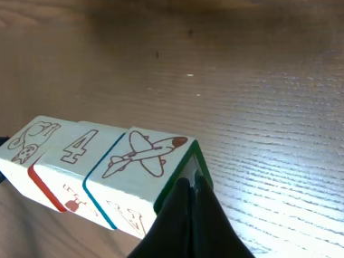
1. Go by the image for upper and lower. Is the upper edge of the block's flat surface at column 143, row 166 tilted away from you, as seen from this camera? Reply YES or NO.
YES
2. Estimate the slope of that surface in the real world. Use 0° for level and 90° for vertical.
57 degrees
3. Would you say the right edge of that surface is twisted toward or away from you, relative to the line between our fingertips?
Toward
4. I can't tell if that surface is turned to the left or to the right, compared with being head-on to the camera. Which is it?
Left
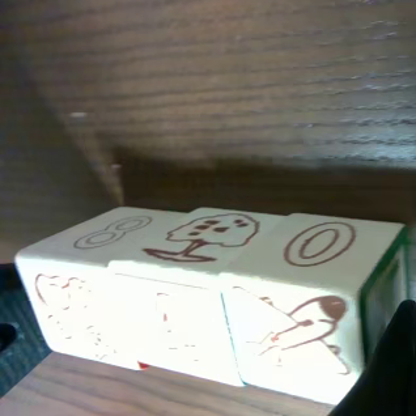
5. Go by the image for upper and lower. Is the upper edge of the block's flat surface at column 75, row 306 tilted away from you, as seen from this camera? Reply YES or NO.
NO
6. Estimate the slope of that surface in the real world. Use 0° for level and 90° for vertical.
2 degrees
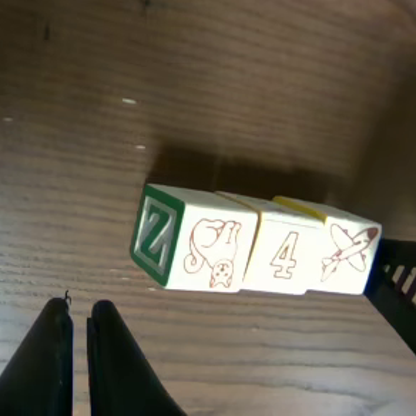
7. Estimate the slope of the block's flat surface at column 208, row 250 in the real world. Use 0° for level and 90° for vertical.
1 degree
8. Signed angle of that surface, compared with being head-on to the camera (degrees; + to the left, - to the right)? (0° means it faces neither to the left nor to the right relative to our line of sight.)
-36
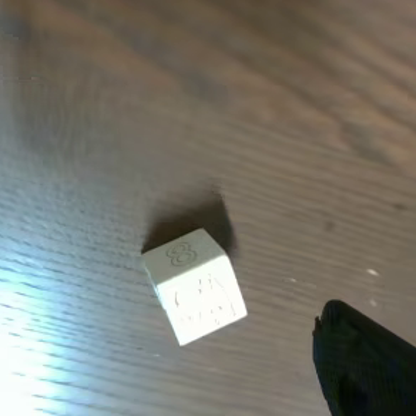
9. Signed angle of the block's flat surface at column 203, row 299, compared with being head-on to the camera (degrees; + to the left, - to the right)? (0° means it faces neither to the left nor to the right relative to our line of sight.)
-21
